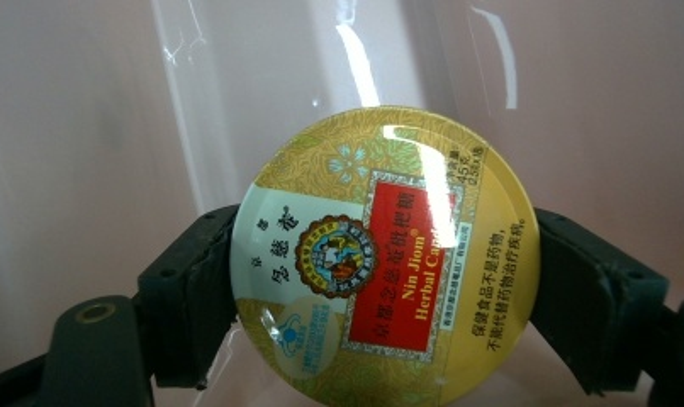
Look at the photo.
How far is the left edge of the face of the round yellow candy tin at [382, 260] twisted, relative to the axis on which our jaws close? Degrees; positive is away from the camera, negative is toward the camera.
1
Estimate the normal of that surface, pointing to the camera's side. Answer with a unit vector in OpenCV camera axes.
(-0.02, 0.05, -1.00)
